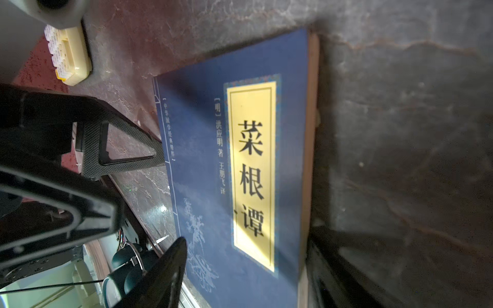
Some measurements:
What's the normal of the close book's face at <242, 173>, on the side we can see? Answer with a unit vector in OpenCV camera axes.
(-0.61, 0.22, -0.76)

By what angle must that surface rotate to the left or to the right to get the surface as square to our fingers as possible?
turn it 39 deg right

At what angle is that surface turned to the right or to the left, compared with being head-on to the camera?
41 deg left

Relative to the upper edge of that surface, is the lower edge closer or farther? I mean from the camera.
farther

